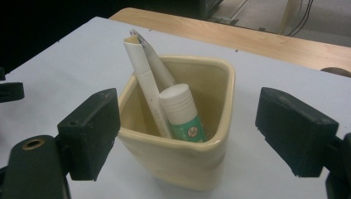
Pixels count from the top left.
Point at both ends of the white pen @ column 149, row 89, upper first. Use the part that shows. column 129, row 37 and column 168, row 139
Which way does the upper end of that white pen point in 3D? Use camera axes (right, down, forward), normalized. (-0.29, -0.89, -0.36)
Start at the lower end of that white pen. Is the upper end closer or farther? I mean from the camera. closer
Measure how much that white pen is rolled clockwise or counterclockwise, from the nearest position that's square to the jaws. 17 degrees counterclockwise
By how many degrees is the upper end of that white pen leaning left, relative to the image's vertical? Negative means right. 21
